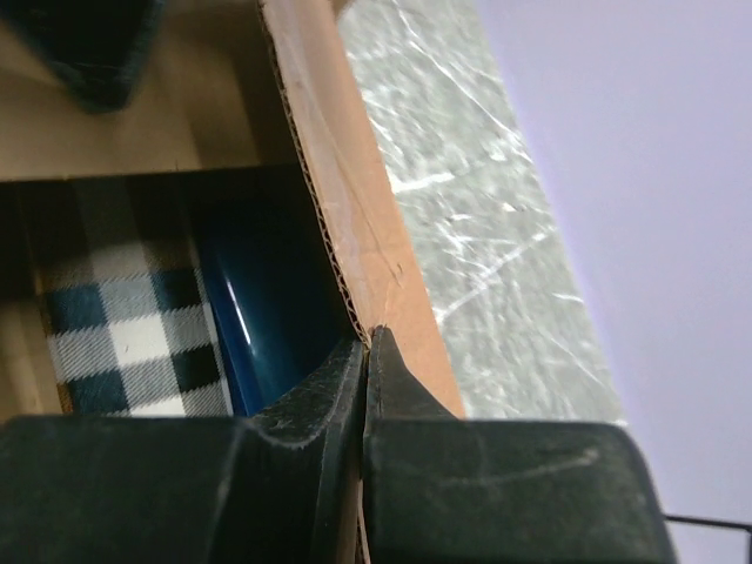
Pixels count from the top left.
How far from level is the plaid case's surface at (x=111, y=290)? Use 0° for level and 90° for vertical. 10°.
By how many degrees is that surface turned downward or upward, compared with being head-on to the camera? 6° up.
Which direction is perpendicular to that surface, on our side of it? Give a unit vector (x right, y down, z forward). (0.55, -0.13, -0.83)
